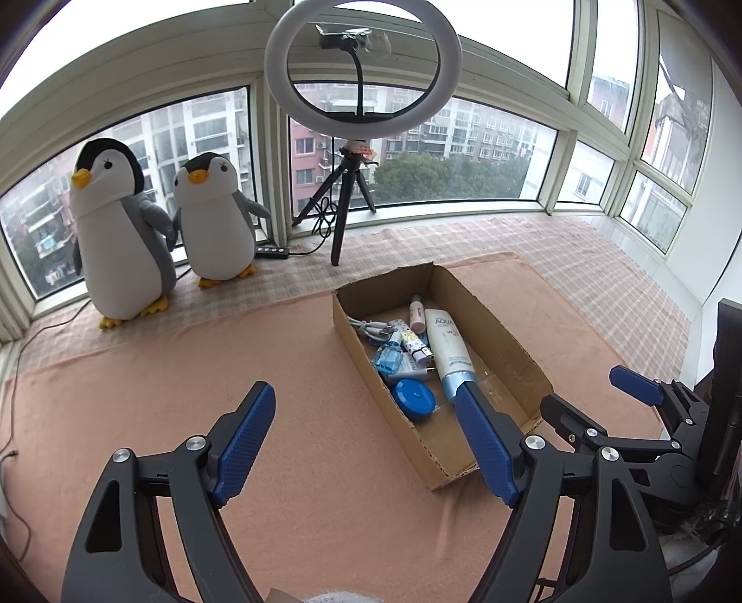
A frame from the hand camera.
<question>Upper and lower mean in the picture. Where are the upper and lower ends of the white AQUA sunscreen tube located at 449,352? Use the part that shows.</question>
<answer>435,306 and 462,399</answer>
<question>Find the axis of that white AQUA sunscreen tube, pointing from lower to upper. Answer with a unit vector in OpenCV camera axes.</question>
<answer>[-0.06, -0.66, 0.75]</answer>
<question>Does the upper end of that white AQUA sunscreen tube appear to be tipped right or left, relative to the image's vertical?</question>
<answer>Left.</answer>
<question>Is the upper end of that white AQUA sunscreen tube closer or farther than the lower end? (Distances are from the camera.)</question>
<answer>Farther.</answer>
